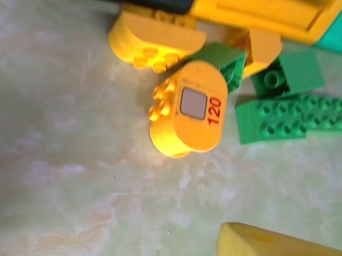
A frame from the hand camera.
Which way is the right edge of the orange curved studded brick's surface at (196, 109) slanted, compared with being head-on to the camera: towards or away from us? Away.
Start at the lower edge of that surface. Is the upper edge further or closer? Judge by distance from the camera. Further.
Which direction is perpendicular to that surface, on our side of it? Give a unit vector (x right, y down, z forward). x=0.49, y=-0.21, z=-0.85
